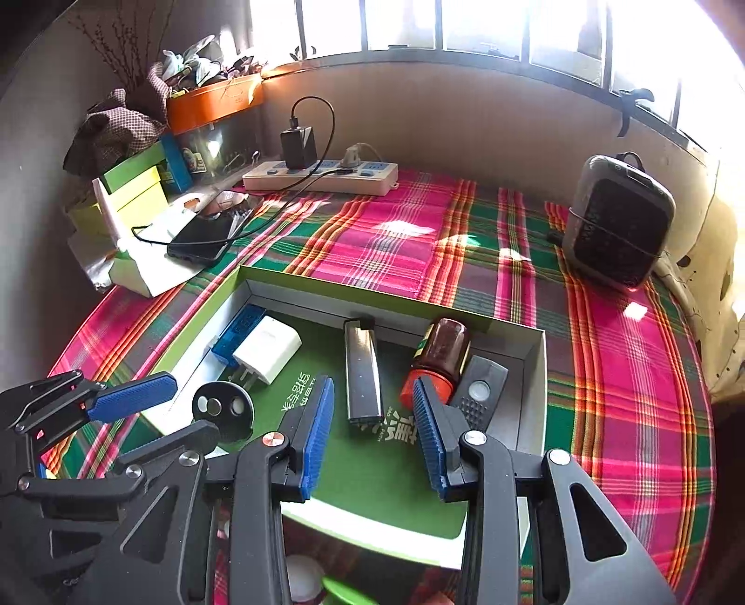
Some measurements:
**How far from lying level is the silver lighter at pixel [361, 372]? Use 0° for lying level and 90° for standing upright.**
1 deg.

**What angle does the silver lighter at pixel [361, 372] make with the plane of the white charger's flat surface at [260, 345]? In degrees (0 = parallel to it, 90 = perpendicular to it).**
1 deg.

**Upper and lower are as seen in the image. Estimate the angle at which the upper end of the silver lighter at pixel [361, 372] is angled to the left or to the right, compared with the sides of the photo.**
Left by 5 deg.

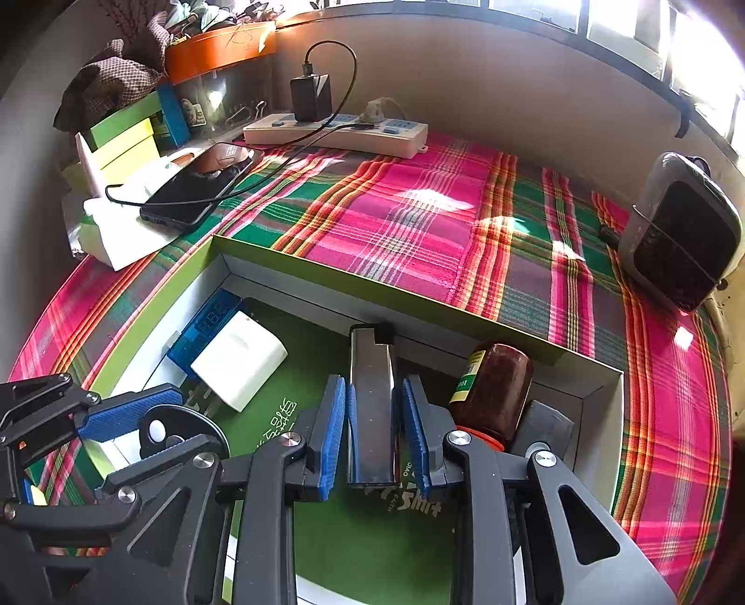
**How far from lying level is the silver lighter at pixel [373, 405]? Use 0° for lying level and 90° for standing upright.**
3 deg.

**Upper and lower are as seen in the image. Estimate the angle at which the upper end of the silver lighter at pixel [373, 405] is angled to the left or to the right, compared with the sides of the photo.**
Left by 1 deg.

